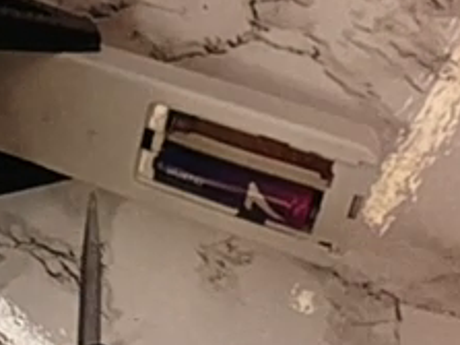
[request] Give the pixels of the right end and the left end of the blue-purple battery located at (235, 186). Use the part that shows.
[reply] (316, 215) and (155, 158)
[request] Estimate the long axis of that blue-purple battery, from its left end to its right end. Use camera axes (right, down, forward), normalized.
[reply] x=0.94, y=0.33, z=-0.12
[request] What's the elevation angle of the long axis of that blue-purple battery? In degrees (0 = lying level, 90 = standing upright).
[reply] 3 degrees
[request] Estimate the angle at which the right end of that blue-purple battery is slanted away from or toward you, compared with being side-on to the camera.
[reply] 6 degrees toward me
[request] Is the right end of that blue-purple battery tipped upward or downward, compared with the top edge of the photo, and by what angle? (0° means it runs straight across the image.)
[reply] 20 degrees downward
